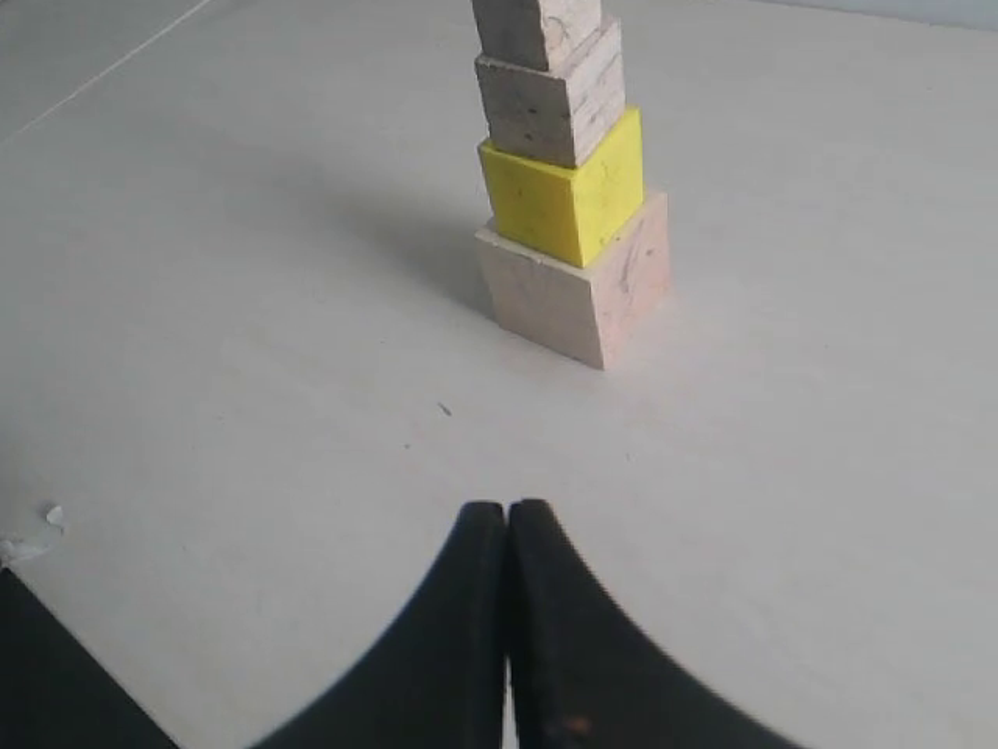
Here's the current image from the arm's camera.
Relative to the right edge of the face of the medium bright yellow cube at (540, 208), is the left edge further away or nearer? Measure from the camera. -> Further away
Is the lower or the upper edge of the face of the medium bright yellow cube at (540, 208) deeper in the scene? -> Lower
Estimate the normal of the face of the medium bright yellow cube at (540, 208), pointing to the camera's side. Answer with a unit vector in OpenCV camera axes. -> [-0.60, 0.70, -0.39]
